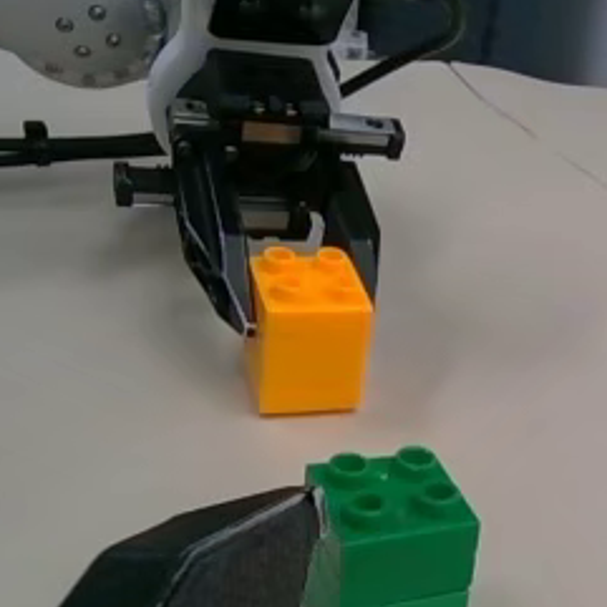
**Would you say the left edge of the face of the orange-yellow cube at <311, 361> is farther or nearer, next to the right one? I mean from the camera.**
nearer

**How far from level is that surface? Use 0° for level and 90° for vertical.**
87°

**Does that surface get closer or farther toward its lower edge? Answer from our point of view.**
farther

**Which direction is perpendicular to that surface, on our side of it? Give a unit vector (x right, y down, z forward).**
x=0.21, y=0.49, z=-0.85

